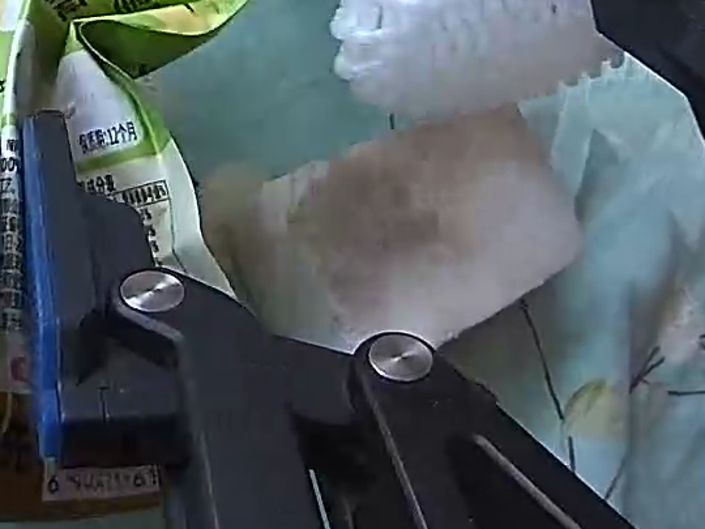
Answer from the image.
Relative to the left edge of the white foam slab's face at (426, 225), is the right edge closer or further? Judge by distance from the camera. Further.
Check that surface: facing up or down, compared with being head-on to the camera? Up.
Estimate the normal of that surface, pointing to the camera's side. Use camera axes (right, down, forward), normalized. [0.55, -0.28, -0.79]
